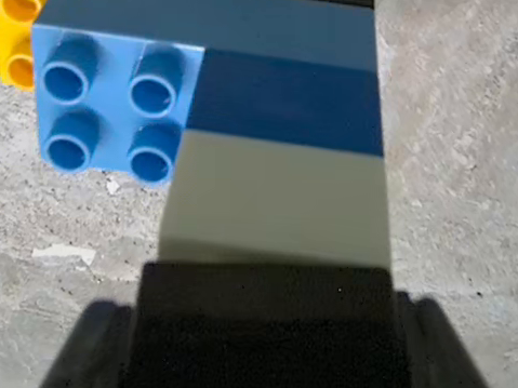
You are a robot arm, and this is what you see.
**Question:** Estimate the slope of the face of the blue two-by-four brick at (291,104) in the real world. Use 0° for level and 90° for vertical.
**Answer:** 85 deg

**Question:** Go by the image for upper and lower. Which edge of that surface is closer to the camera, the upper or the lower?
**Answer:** the lower edge

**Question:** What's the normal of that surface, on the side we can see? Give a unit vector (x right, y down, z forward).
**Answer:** x=0.06, y=-0.73, z=-0.68

